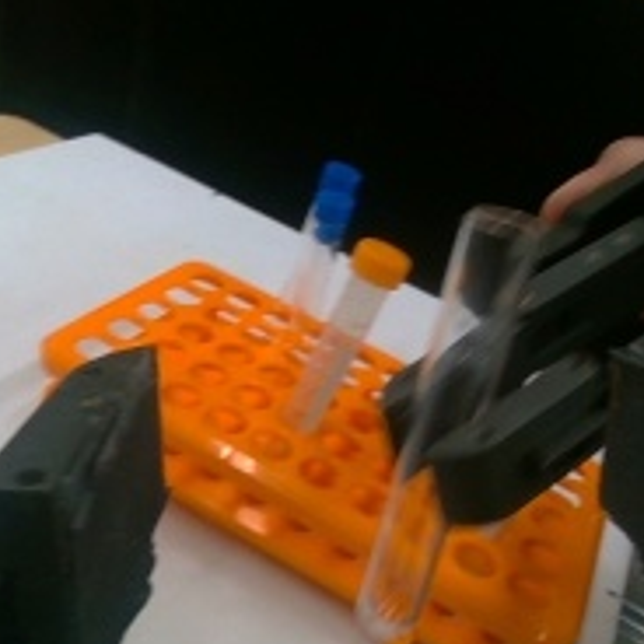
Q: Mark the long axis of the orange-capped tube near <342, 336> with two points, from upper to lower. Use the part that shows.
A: <388, 244> and <297, 427>
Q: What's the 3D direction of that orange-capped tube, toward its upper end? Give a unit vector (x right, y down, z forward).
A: [0.39, -0.82, -0.43]
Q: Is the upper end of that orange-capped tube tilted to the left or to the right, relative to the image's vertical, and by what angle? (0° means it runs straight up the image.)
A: Right by 26°.
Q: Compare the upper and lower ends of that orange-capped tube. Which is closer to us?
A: Upper.
